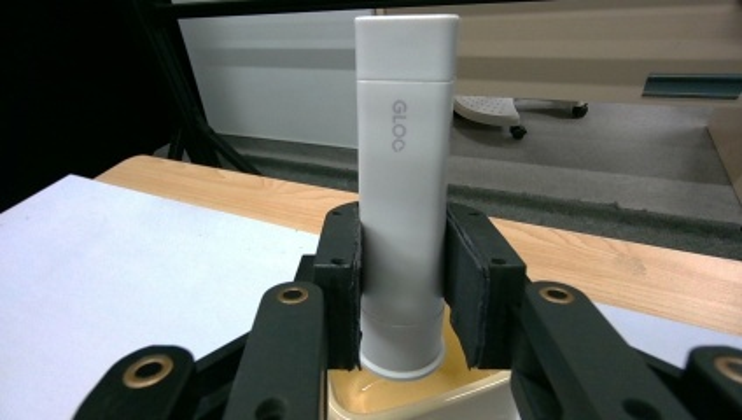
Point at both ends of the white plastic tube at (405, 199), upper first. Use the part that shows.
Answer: (404, 15) and (405, 379)
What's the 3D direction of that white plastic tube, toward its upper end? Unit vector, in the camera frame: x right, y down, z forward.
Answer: (-0.03, -0.95, -0.32)
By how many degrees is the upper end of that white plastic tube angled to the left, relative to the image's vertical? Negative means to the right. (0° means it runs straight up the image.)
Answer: 0
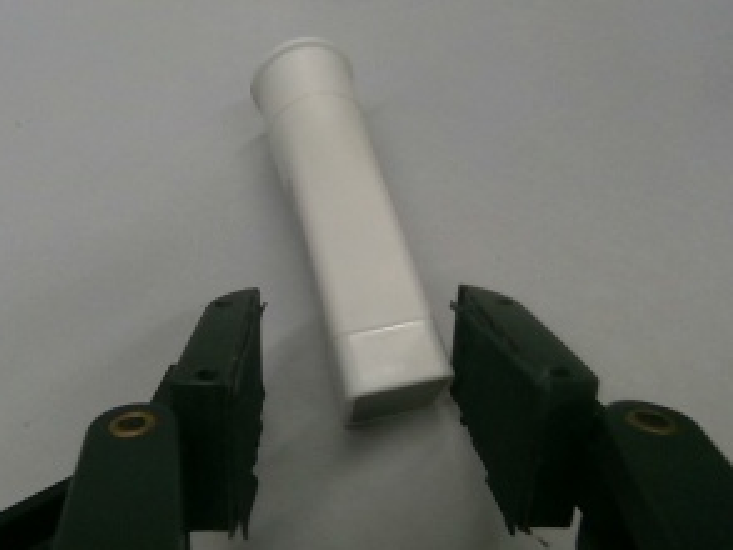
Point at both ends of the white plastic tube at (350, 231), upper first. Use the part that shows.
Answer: (294, 41) and (402, 410)
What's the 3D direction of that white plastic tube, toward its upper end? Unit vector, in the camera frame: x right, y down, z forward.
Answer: (-0.25, -0.84, 0.47)
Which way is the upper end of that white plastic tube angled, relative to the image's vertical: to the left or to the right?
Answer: left
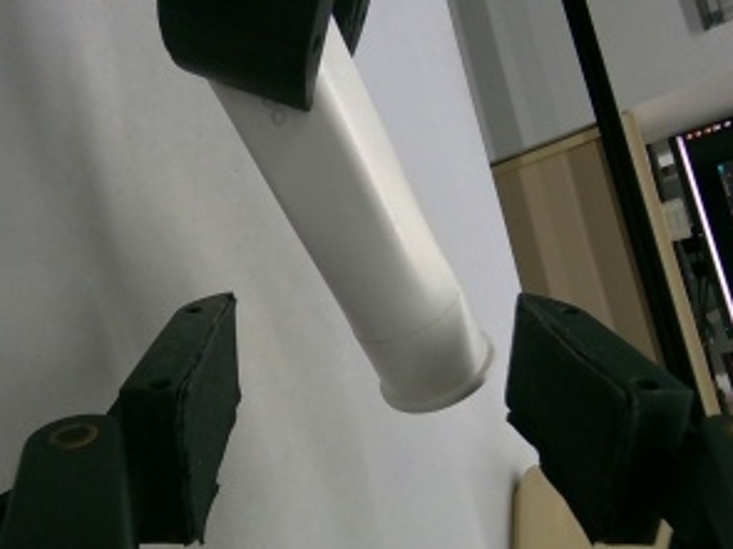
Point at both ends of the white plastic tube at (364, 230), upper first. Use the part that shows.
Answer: (268, 50) and (454, 401)
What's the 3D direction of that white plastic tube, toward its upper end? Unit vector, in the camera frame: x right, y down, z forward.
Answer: (-0.45, -0.84, -0.31)
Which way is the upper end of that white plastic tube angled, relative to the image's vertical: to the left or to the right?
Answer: left
